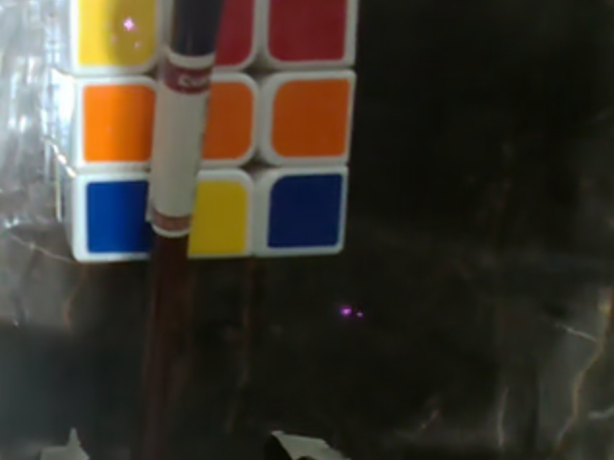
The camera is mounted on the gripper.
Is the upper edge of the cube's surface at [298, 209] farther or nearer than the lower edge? nearer
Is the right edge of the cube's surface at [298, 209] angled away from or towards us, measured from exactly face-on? away from us
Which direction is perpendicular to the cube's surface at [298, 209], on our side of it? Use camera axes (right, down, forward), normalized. (0.30, 0.22, -0.93)
